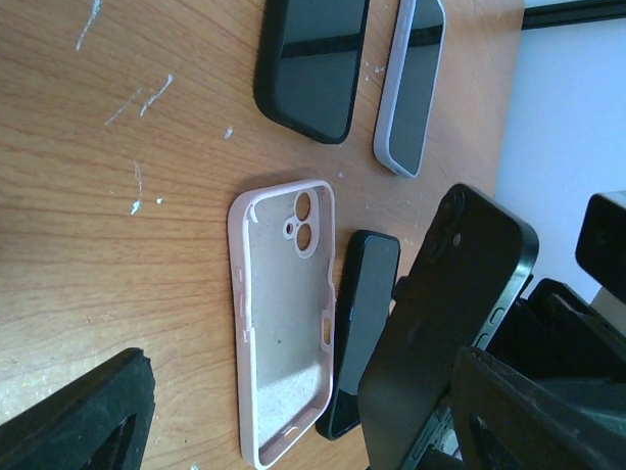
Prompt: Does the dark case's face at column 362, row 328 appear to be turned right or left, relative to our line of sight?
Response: right

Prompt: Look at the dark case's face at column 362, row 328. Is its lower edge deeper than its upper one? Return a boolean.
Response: true

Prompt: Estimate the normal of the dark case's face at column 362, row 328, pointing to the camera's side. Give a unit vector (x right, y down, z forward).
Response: x=0.83, y=0.15, z=-0.54

